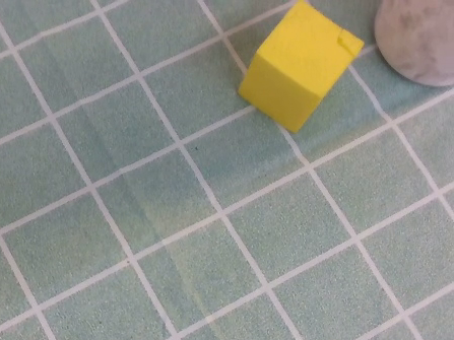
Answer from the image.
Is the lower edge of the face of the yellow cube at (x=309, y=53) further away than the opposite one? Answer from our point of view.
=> No.
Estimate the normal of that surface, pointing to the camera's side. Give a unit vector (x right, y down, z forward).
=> x=0.19, y=-0.35, z=-0.92
